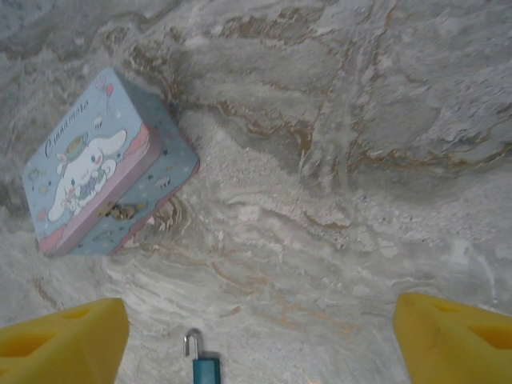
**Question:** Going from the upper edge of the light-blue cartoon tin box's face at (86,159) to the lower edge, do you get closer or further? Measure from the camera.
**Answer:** Closer.

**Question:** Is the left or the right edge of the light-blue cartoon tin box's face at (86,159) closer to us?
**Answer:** Right.

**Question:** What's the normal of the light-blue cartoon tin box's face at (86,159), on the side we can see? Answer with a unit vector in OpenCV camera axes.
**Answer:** x=-0.46, y=-0.18, z=-0.87

